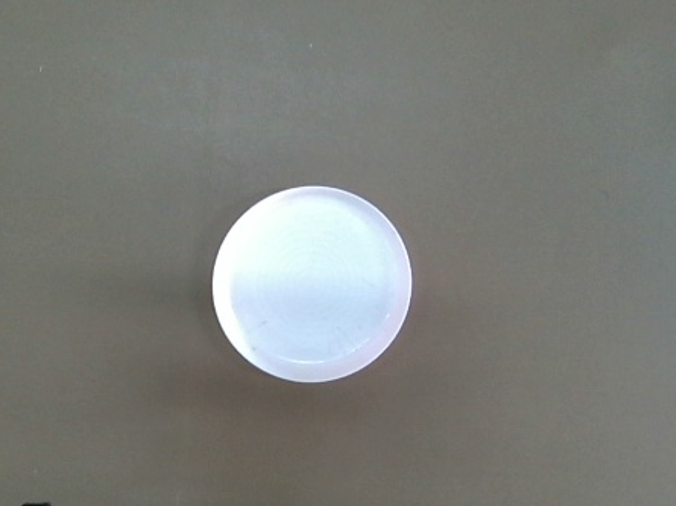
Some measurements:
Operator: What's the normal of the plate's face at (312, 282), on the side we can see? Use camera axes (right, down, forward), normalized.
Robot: [0.13, 0.13, -0.98]
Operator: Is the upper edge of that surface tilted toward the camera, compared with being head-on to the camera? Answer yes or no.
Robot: yes
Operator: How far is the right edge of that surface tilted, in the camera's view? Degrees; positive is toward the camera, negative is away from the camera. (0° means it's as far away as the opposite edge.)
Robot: -5
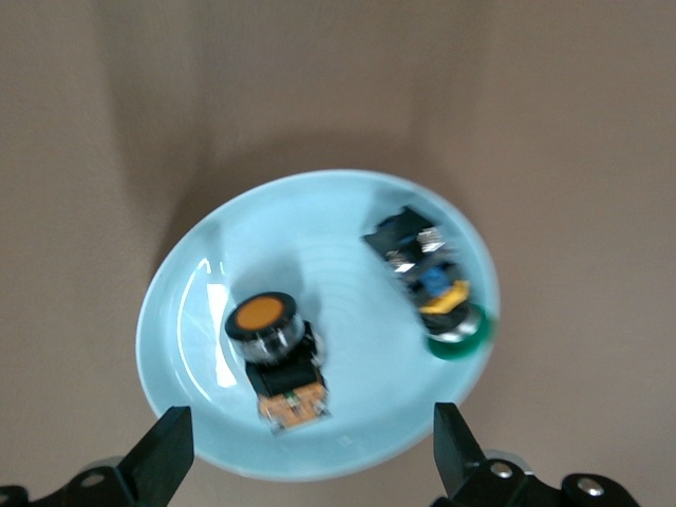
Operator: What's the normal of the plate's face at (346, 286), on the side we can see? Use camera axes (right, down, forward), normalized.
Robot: [0.23, 0.38, -0.90]
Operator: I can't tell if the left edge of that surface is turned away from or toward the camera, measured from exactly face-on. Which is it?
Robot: toward the camera
